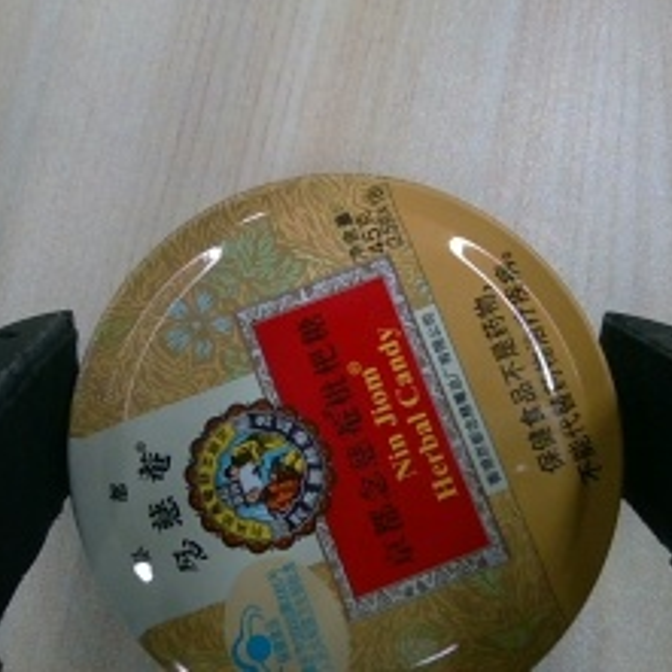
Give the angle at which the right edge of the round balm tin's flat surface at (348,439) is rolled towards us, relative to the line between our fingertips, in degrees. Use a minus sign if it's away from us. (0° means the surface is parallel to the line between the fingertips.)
0
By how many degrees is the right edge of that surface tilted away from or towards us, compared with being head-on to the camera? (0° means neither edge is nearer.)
away by 6°
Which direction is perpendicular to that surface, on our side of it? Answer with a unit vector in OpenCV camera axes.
(0.09, -0.07, -0.99)
